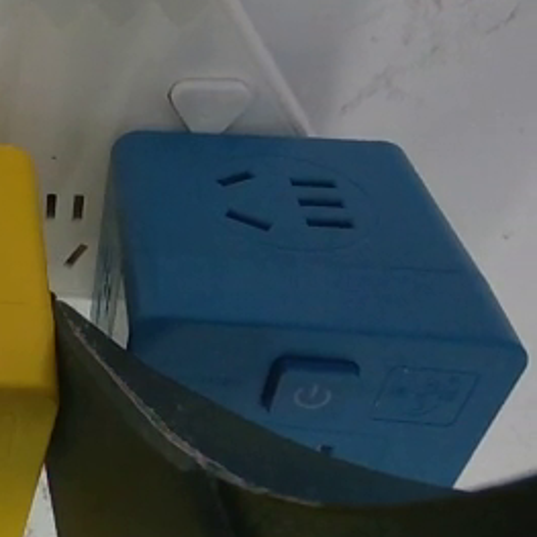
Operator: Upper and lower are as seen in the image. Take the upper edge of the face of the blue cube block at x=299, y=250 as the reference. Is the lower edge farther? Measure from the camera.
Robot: No
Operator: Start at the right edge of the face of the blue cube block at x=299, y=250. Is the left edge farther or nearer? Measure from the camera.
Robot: Nearer
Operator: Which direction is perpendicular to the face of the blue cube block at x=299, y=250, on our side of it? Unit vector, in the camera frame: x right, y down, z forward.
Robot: x=0.22, y=-0.75, z=-0.62
